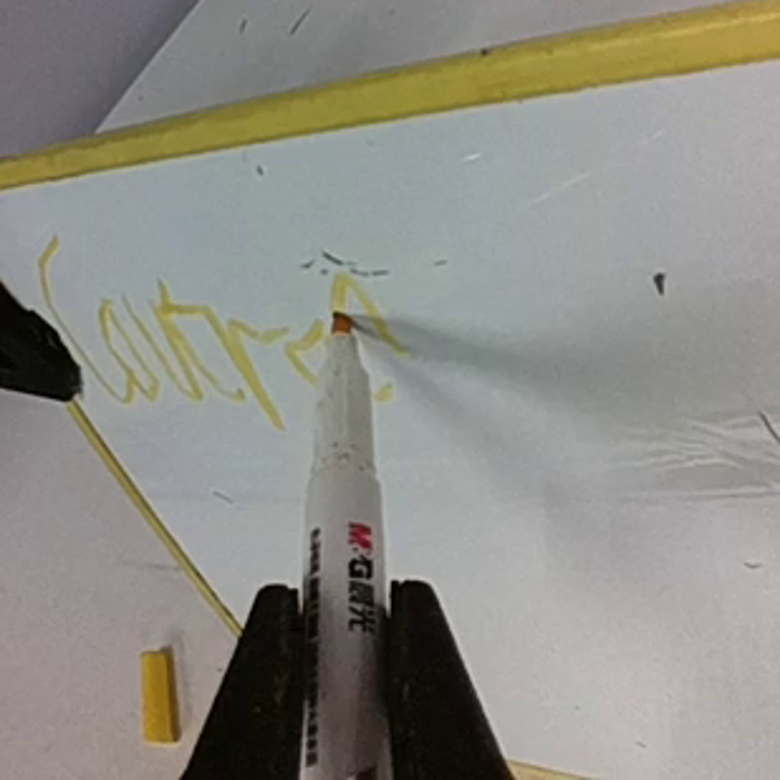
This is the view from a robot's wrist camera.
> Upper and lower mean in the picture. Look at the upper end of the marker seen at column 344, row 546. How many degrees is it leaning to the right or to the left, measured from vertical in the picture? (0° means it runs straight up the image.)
to the left by 1°
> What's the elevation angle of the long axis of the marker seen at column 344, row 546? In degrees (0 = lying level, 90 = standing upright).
19°
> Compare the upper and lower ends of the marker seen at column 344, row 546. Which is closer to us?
the lower end
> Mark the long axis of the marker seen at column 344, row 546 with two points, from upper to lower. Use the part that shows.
column 340, row 314 and column 347, row 779
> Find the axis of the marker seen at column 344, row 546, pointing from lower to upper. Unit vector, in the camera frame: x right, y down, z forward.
(-0.06, -0.60, 0.80)
